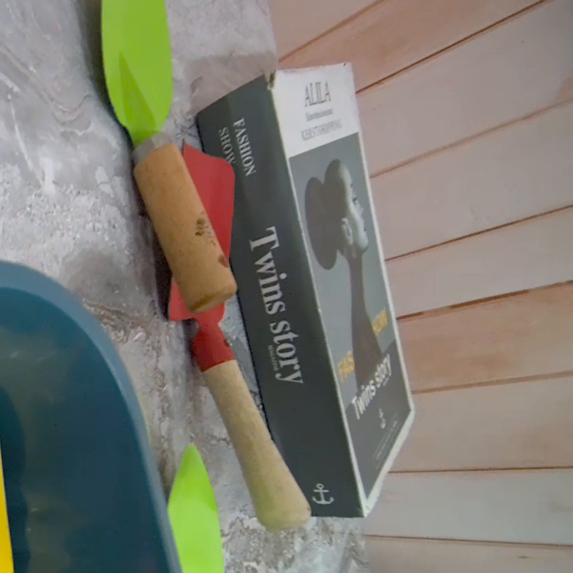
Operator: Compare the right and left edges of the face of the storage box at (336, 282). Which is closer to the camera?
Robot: left
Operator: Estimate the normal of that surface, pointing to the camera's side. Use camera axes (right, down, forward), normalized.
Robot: (0.93, -0.20, -0.30)
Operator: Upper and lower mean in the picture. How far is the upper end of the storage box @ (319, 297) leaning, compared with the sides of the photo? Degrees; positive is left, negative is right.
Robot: 10
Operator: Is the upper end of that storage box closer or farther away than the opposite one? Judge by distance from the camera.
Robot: closer
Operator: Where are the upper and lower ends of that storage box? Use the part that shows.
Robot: (278, 67) and (358, 516)
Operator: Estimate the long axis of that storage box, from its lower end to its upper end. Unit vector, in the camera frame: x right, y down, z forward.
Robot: (-0.23, -0.96, -0.13)
